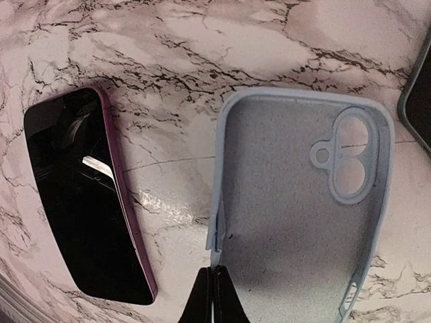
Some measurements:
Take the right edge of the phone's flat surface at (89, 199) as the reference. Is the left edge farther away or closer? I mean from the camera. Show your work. Normal (right, down, forward): (-0.09, 0.23, -0.97)
Result: farther away
